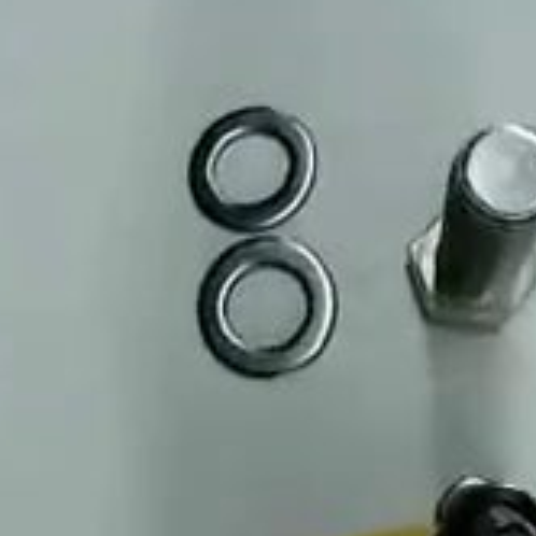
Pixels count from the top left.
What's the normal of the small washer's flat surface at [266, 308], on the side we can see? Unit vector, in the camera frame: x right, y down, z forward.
(-0.19, -0.27, -0.94)

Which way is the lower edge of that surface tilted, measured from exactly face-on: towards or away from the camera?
towards

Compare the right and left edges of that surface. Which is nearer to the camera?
right

